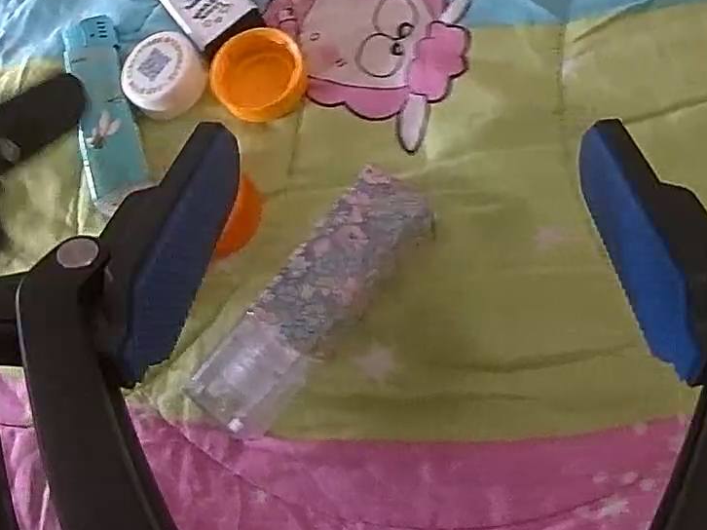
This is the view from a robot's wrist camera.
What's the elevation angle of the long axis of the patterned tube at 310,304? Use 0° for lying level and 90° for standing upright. 2 deg
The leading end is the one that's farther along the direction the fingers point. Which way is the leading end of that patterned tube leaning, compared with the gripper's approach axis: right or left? right
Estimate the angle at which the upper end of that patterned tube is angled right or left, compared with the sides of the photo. right by 40 deg
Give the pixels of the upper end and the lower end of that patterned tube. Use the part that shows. 406,183 and 210,417
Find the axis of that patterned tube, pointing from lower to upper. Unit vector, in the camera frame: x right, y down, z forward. (0.61, -0.79, -0.01)
